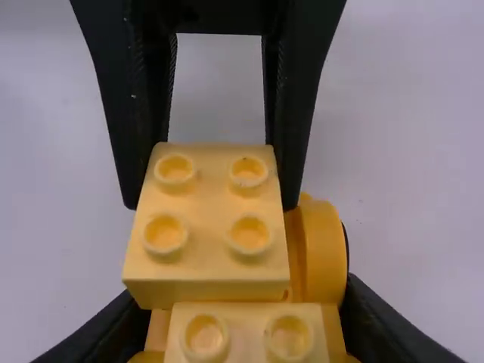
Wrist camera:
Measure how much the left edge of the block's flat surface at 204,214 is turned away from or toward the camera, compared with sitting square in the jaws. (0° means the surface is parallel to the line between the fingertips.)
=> 3 degrees toward the camera
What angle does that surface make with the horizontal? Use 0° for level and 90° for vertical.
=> 7 degrees
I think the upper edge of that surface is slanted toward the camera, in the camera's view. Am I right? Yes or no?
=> No
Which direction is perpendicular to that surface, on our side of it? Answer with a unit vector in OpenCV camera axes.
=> [0.03, -0.55, -0.83]
